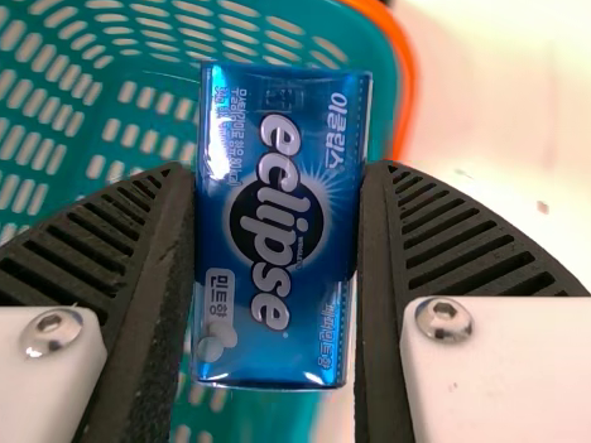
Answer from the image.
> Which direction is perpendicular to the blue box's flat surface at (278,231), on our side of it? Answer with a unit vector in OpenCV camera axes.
x=-0.03, y=0.21, z=-0.98
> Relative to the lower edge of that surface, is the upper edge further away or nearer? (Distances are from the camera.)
nearer
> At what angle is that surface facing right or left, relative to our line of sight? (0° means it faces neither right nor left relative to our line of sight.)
left by 3 degrees
